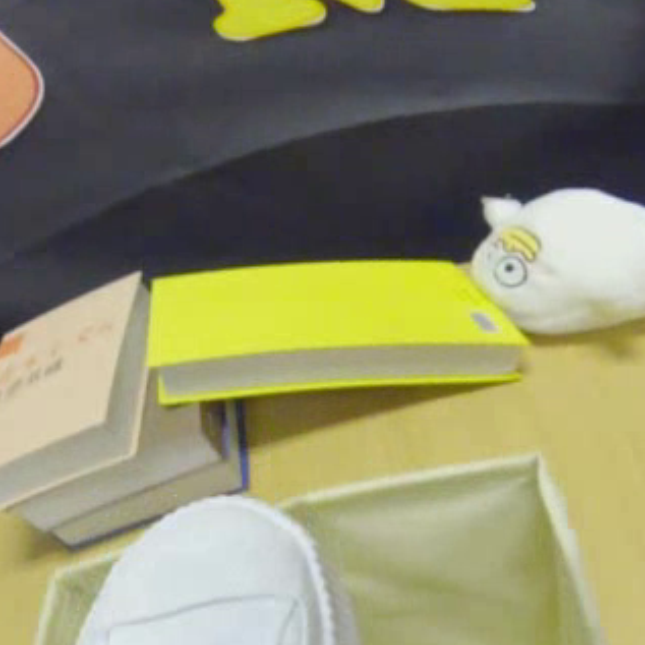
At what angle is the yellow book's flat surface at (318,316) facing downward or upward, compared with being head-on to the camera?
61° upward.
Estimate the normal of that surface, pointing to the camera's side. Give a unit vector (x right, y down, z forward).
x=0.00, y=-0.87, z=-0.49
